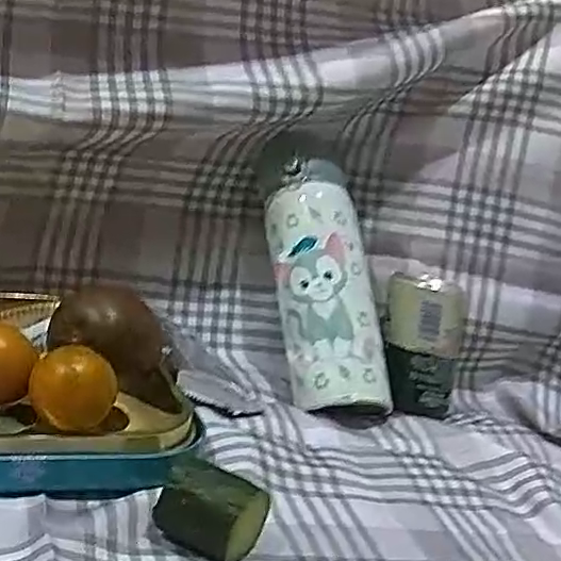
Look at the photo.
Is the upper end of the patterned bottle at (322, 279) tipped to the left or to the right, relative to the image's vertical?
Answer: Left
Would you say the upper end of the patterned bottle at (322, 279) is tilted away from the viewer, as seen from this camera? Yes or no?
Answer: Yes
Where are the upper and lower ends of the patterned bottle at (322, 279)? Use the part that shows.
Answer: (288, 137) and (347, 423)
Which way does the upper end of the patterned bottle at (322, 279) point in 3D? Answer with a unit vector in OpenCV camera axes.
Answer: (-0.14, -0.91, 0.40)
